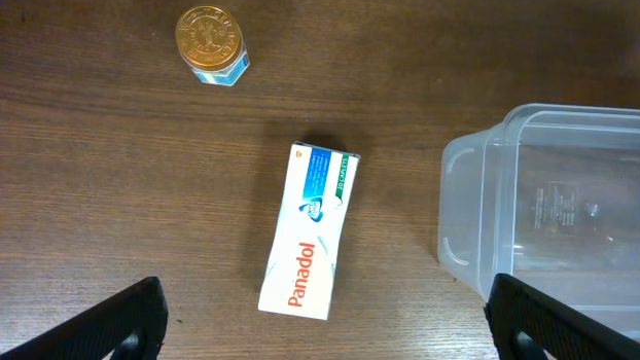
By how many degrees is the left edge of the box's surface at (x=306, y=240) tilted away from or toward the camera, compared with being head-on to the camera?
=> toward by 2°
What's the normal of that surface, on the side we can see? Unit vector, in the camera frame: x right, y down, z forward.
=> x=0.07, y=0.03, z=-1.00
